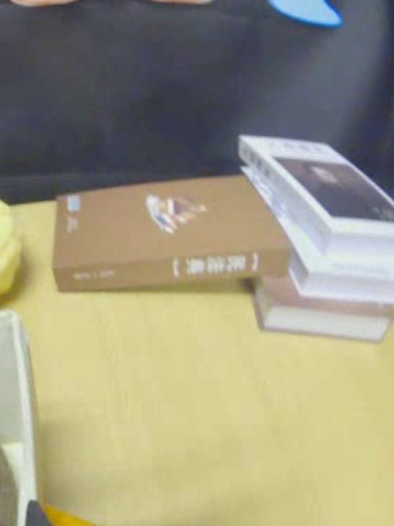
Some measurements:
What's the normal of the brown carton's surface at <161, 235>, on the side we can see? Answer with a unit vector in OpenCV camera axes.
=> x=0.00, y=-0.78, z=-0.63
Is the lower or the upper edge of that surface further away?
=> Upper
